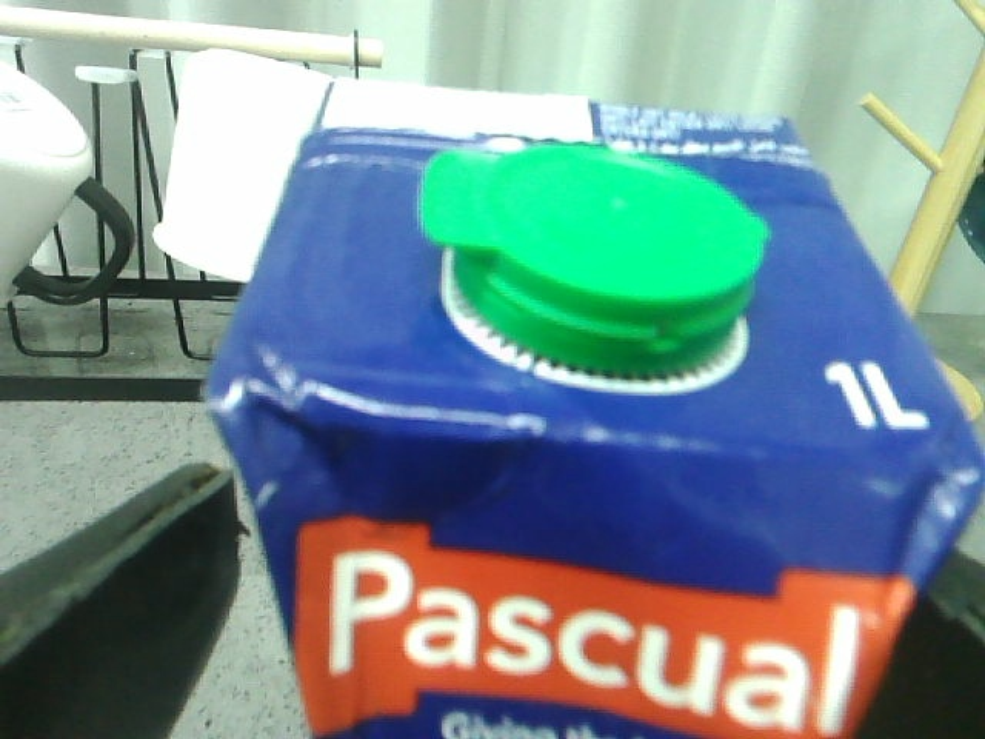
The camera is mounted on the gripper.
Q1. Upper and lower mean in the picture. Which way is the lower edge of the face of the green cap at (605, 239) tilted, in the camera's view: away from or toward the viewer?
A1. Toward the viewer.

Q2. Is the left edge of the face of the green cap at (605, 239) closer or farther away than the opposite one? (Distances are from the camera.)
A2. Closer.

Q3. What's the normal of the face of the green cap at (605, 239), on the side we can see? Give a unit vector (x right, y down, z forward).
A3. x=0.09, y=-0.67, z=-0.74

